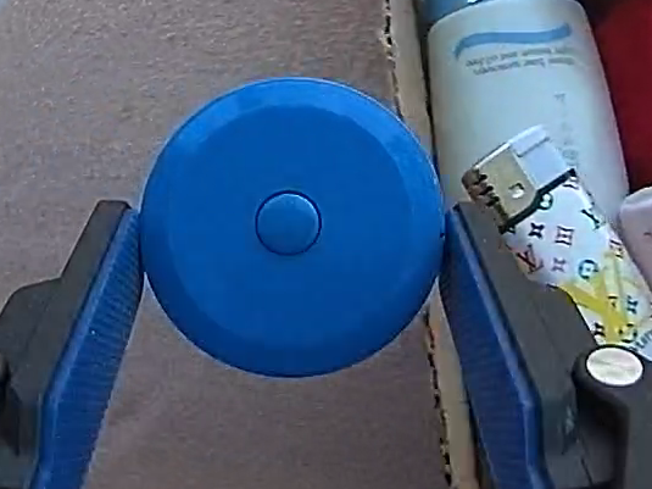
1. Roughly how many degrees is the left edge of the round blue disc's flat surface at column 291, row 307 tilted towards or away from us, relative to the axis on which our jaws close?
5 degrees away
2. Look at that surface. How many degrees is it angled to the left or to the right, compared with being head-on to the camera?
5 degrees left
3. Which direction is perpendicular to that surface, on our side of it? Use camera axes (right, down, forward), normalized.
[-0.04, -0.05, -1.00]
